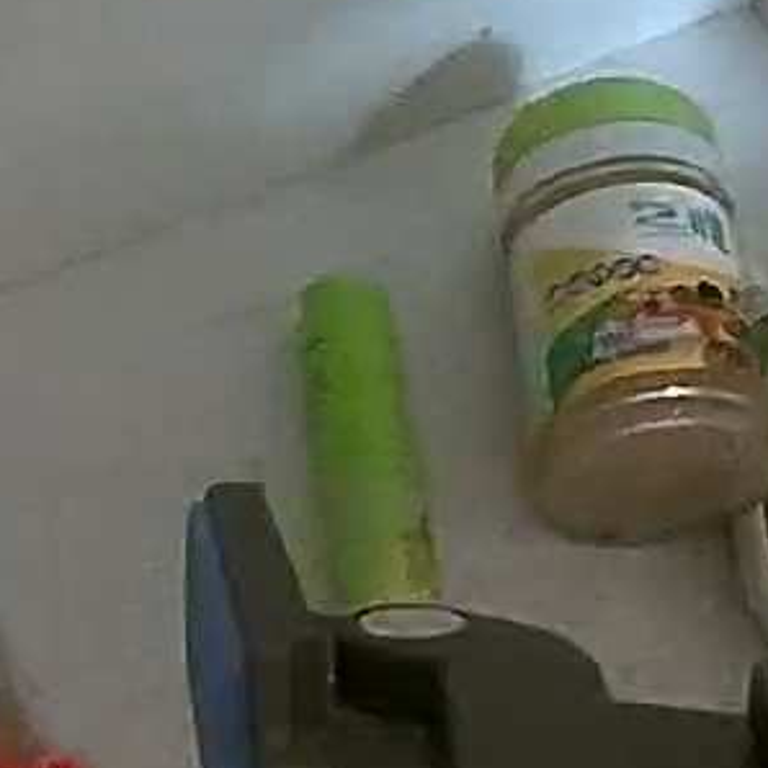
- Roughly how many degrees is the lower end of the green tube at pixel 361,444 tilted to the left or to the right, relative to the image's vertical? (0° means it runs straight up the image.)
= right by 7°
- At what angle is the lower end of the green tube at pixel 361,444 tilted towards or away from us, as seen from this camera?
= towards by 29°
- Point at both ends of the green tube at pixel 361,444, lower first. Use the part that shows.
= 380,611 and 340,276
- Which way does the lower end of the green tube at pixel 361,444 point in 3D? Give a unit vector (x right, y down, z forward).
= (0.12, 0.86, -0.50)
